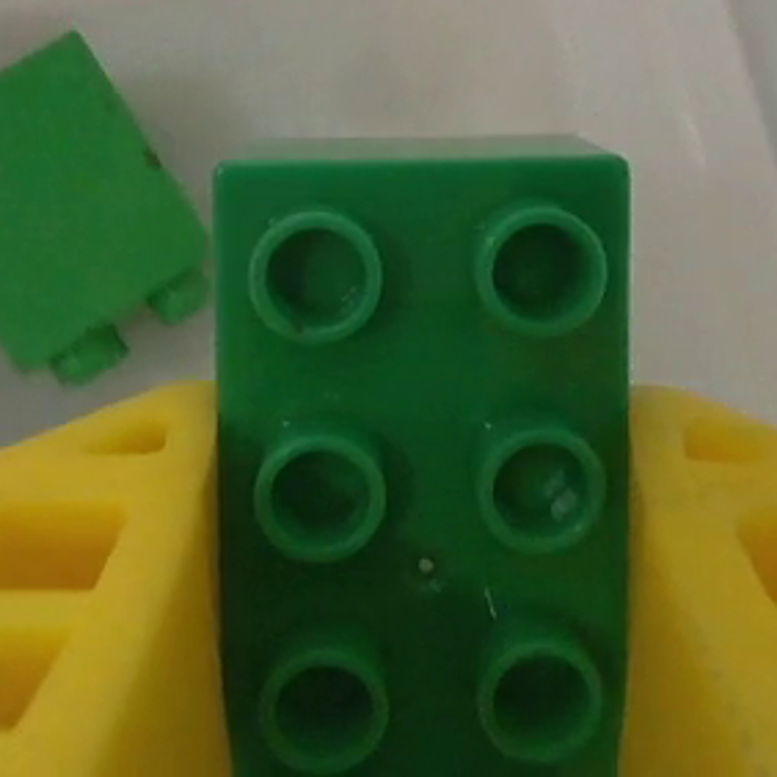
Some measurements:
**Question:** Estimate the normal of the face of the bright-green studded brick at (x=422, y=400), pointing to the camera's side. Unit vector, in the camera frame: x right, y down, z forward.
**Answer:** x=-0.01, y=0.23, z=-0.97

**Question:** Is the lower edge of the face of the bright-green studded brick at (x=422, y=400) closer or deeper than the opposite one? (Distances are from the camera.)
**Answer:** Deeper.

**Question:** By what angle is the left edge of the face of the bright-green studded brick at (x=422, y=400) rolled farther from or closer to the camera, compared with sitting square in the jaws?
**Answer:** 2 deg closer.

